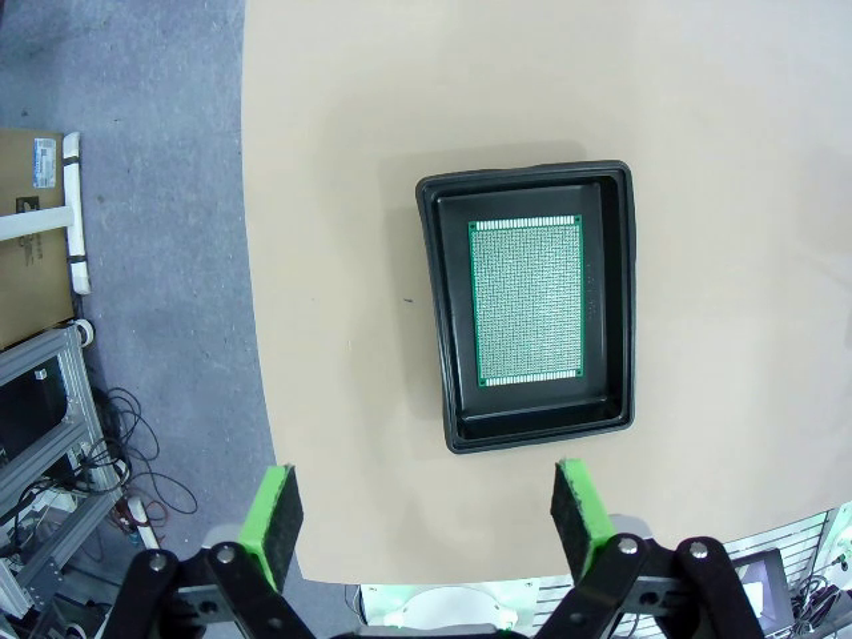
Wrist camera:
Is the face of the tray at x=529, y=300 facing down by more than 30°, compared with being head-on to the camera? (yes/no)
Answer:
no
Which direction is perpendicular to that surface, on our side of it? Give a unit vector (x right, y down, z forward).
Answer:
x=0.01, y=0.28, z=-0.96
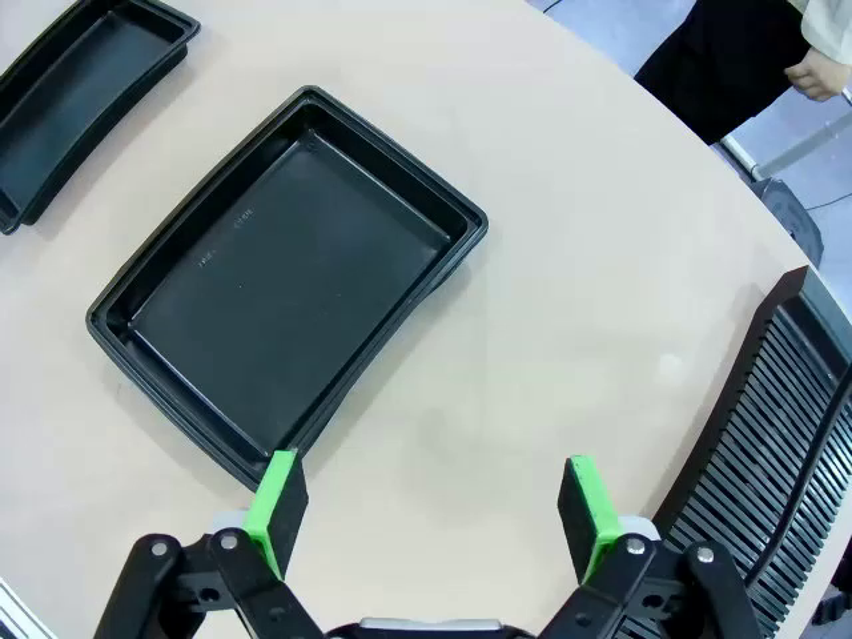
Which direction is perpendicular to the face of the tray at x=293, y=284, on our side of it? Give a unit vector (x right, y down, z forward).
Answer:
x=0.16, y=-0.17, z=-0.97
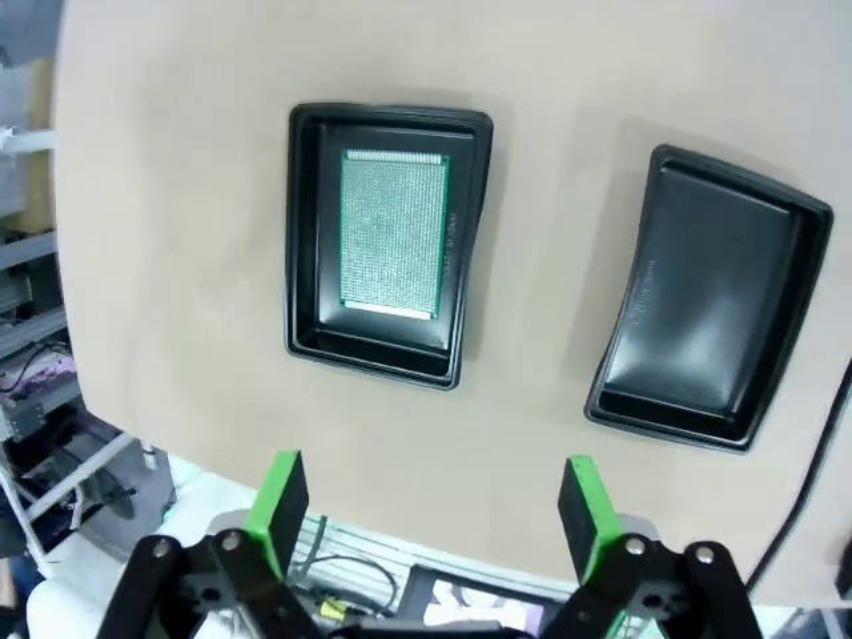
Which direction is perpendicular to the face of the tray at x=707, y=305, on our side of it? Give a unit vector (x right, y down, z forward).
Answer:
x=-0.26, y=0.32, z=-0.91
